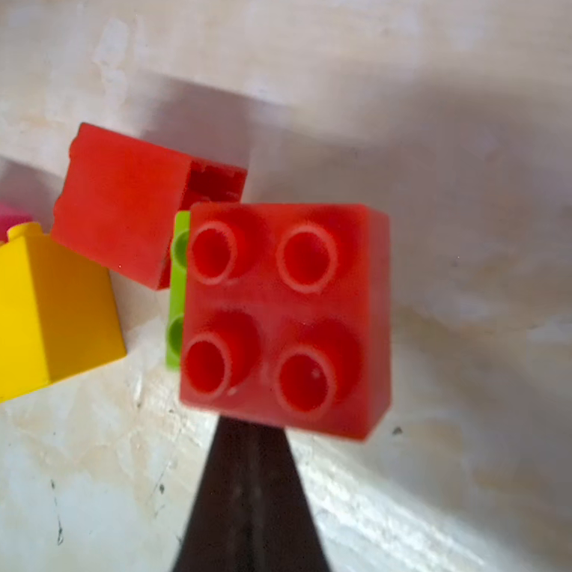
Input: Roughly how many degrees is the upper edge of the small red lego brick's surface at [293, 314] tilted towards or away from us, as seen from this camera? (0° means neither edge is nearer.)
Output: 6 deg towards
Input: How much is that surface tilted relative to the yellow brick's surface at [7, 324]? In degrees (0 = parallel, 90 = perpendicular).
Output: 2 deg
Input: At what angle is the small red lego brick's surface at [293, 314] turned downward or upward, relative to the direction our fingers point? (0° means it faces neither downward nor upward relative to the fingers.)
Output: 38 deg up
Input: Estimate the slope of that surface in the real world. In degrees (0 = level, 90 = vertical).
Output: 2 deg
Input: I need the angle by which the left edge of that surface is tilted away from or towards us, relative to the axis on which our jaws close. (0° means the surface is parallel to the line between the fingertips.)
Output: 24 deg away
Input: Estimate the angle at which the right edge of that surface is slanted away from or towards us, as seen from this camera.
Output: 20 deg towards
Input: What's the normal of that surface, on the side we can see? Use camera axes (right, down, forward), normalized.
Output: x=-0.35, y=0.05, z=-0.94
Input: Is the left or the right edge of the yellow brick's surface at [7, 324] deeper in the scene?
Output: Left
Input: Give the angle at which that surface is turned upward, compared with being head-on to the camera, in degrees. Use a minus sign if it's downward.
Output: -8
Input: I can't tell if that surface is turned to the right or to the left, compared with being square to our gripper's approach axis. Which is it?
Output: Left
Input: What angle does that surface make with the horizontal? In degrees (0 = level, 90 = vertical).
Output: 1 deg
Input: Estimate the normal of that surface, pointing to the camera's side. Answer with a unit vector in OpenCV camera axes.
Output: x=-0.35, y=0.09, z=-0.93
